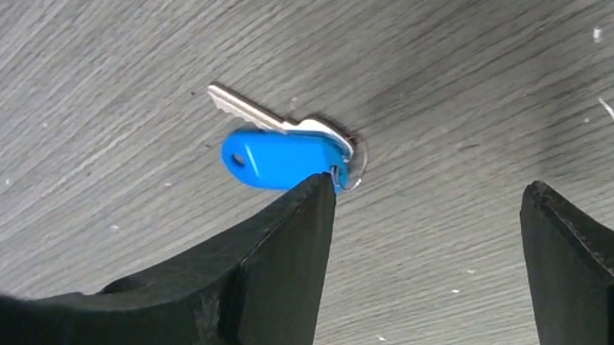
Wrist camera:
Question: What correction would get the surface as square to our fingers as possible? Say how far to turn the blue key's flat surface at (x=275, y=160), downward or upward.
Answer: turn it 22° down

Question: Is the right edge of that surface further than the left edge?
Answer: nope

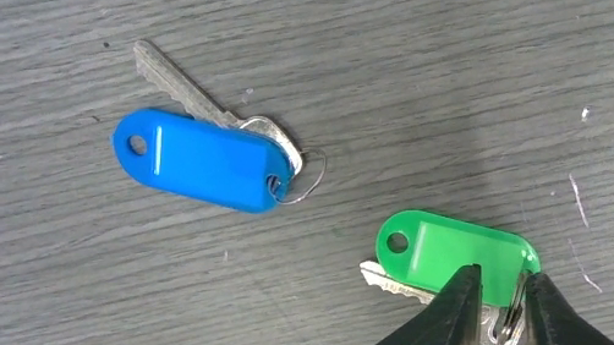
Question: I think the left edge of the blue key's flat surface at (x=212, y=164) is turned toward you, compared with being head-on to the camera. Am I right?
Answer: nope

